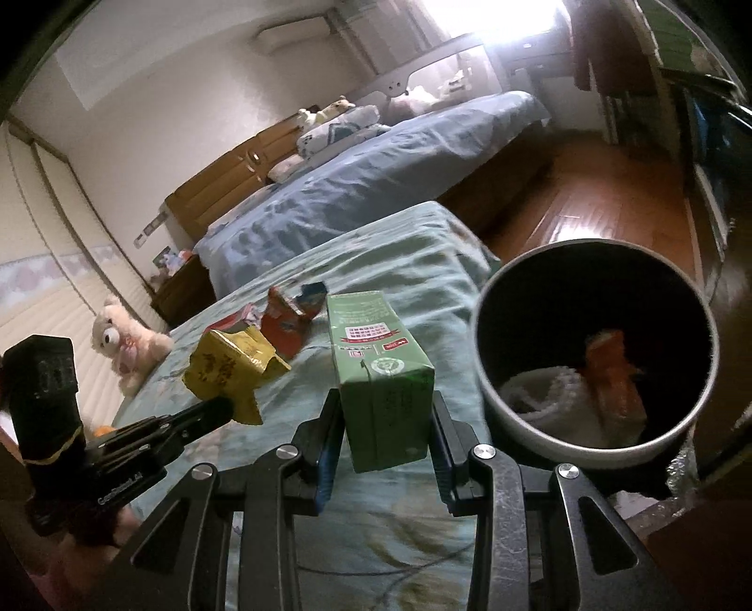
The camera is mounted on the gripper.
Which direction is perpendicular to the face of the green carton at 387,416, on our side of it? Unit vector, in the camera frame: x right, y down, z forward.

(0.10, 0.29, -0.95)

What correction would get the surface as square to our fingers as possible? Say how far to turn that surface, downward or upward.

turn it 6 deg upward

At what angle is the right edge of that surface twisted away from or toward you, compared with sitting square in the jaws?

7 deg away from me

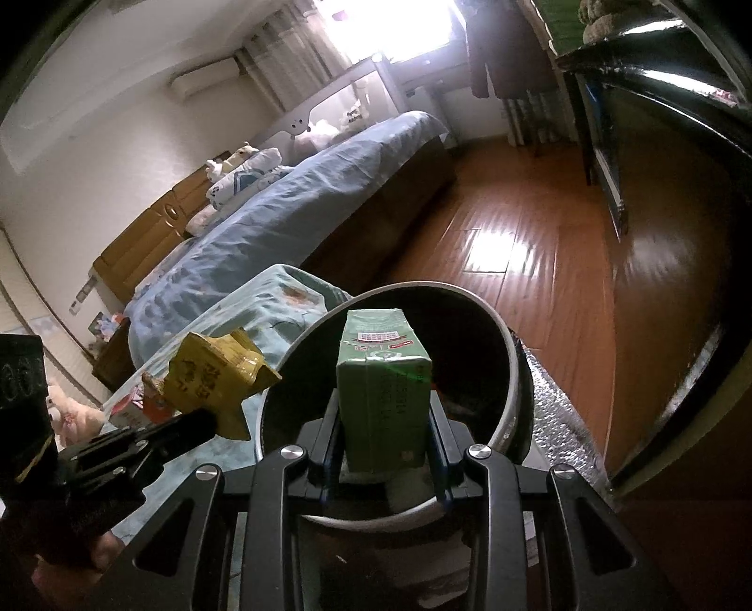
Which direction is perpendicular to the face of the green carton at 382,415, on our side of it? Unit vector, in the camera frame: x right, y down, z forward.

(0.03, 0.14, -0.99)

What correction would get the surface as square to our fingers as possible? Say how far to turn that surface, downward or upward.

turn it 4 deg downward

